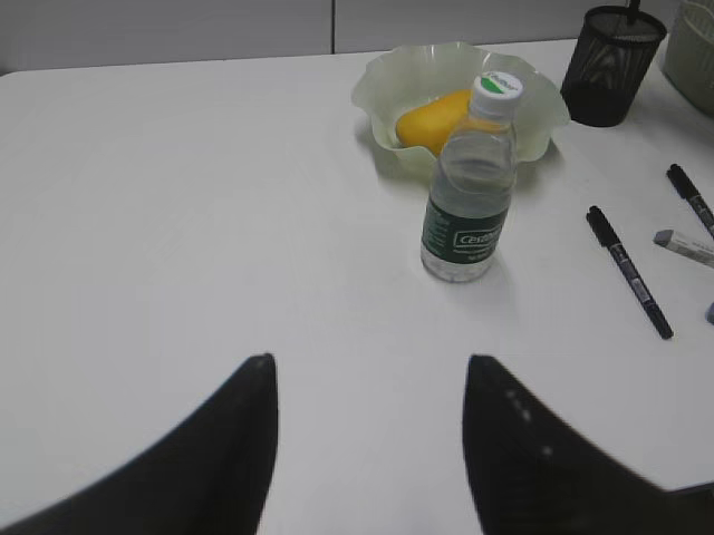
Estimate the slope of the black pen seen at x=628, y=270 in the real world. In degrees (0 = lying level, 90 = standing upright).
1°
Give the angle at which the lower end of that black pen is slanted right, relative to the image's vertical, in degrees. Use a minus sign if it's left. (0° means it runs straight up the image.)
32
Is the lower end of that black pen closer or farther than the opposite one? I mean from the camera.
closer
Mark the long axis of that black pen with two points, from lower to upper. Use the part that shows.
x=669, y=337 and x=589, y=207
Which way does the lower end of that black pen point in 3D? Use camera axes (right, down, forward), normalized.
x=0.15, y=0.76, z=-0.63
